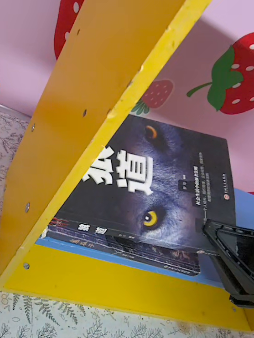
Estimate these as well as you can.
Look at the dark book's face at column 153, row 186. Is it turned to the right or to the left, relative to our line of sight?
right
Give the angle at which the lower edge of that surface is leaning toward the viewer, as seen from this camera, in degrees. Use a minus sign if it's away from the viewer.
26
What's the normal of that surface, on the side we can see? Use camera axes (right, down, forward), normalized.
[0.37, -0.44, -0.82]
